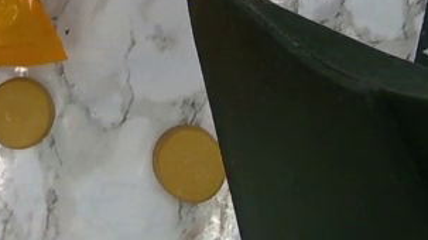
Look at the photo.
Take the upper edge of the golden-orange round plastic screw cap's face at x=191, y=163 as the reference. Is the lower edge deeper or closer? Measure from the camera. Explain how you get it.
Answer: Normal (right, down, forward): [0.17, 0.09, -0.98]
Result: deeper
